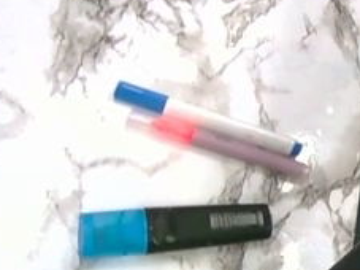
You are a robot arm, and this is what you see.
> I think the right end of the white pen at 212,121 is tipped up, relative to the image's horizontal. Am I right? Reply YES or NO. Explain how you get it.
Ends: right 300,150; left 114,89
Result: NO
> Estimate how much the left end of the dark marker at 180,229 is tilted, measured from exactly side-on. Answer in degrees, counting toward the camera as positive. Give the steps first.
Ends: left 78,237; right 271,221
Axis, right to left (right, down, forward): x=-0.98, y=-0.01, z=-0.21
Result: 13
